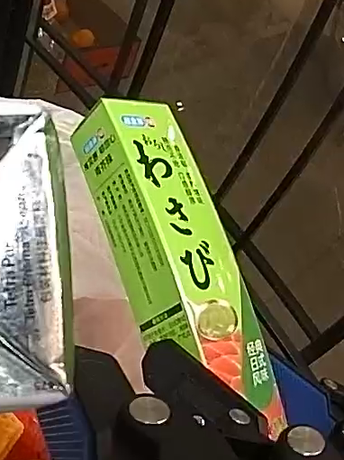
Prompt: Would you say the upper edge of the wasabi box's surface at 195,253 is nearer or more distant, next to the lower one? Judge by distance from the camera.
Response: more distant

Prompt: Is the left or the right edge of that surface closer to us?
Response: the left edge

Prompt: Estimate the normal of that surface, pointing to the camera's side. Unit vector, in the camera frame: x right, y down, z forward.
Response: (0.62, -0.44, -0.65)

